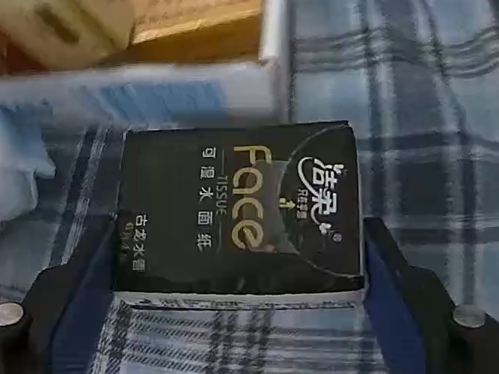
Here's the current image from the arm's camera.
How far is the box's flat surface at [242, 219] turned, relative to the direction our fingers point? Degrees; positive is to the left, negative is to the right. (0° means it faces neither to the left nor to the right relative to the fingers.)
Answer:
13
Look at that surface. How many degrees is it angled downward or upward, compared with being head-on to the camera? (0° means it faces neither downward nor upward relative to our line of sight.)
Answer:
15 degrees up
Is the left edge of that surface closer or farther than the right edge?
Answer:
farther
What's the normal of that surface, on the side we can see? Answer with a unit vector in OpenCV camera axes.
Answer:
(-0.13, -0.32, -0.94)
